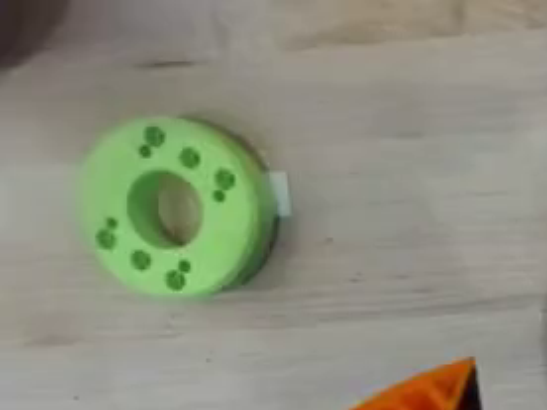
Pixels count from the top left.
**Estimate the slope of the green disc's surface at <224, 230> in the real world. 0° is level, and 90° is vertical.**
1°.

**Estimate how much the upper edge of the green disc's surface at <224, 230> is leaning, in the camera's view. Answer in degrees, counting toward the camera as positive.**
2

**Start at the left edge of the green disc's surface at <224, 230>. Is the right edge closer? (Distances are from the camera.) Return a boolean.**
True

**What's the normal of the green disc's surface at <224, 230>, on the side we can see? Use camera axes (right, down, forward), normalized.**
[-0.47, -0.01, -0.88]

